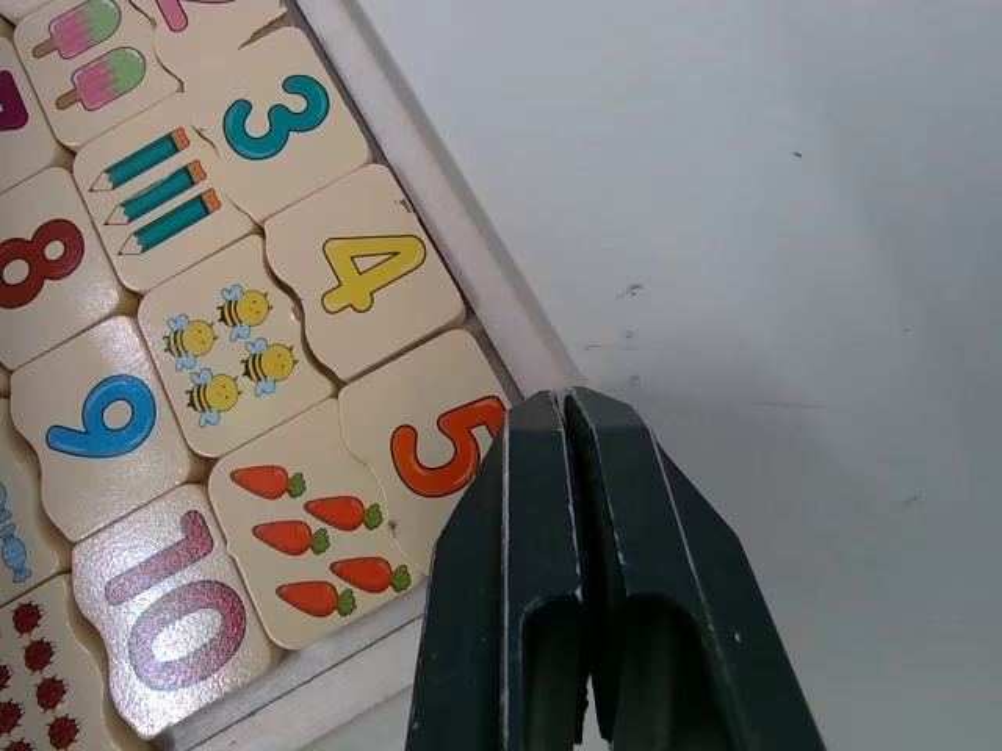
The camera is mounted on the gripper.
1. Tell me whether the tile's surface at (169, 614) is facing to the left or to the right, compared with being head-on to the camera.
to the left
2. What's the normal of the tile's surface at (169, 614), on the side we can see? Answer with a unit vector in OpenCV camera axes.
[-0.08, -0.18, -0.98]
